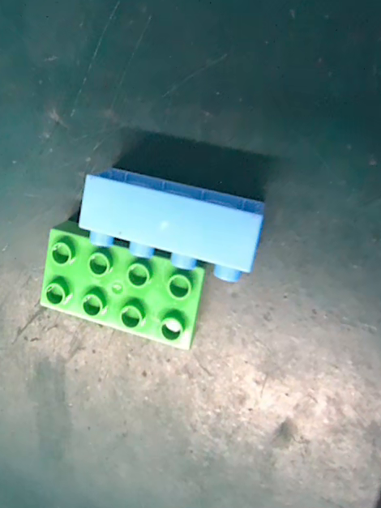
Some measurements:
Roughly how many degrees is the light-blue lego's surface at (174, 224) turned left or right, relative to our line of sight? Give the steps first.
Normal (right, down, forward): x=-0.13, y=0.15, z=-0.98
Result: Left by 9 degrees
